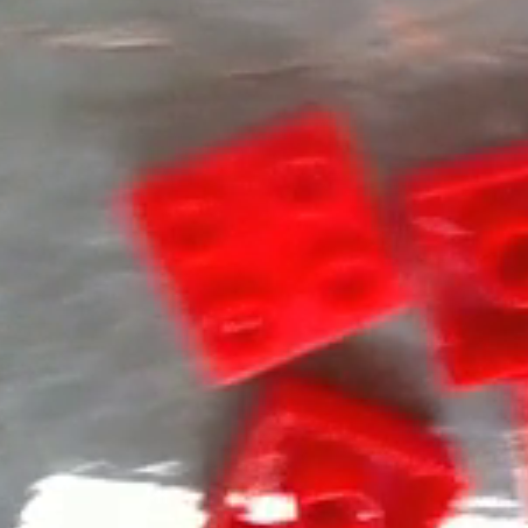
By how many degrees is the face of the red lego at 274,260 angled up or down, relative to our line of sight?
down by 13 degrees

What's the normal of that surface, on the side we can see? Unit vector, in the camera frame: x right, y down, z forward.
[0.01, 0.22, -0.97]

